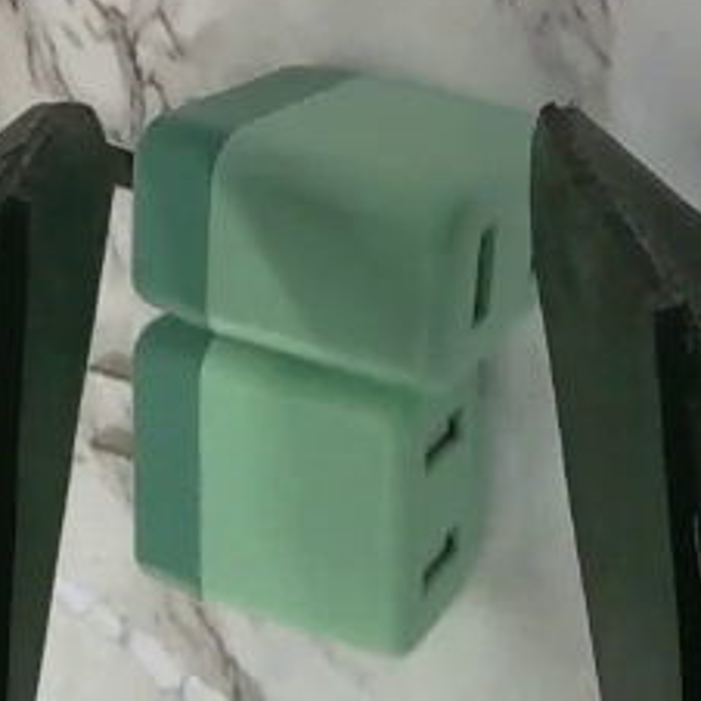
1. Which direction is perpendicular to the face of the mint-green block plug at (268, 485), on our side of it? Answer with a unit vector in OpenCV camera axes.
x=-0.43, y=0.38, z=-0.82
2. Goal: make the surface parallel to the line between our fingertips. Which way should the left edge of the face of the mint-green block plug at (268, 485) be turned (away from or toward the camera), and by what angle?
turn it 25 degrees toward the camera
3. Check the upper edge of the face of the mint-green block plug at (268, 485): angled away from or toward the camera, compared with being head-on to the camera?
toward
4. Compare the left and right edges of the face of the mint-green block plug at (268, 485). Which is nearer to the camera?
right
